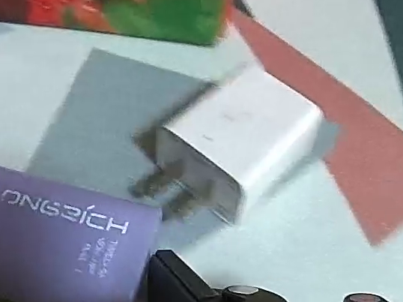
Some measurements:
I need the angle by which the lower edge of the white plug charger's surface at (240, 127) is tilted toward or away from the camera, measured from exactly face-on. toward the camera by 42°
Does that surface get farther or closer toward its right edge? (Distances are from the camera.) farther
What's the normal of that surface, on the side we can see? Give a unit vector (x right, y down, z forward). (0.13, -0.62, -0.77)
